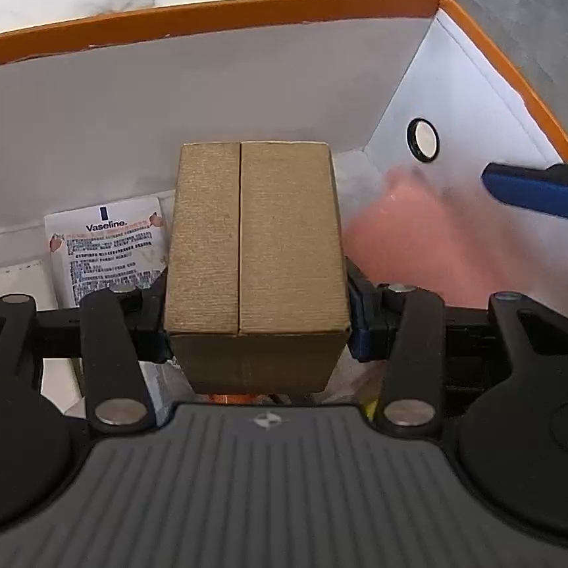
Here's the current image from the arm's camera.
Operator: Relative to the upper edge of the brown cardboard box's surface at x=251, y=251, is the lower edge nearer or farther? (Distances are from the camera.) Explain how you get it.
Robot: Normal (right, down, forward): x=0.04, y=-0.44, z=-0.90
Result: Nearer
